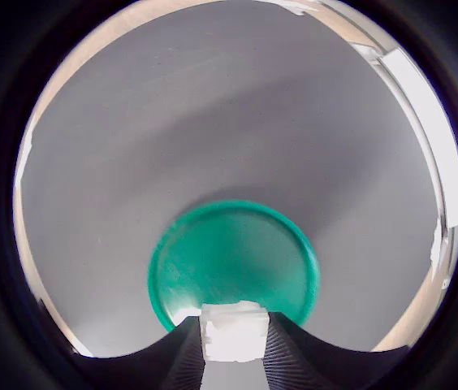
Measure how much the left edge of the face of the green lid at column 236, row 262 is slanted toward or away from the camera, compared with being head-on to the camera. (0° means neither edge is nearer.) Toward the camera by 6 degrees
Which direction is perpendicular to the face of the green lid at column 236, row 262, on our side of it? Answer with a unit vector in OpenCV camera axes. [0.07, -0.12, -0.99]
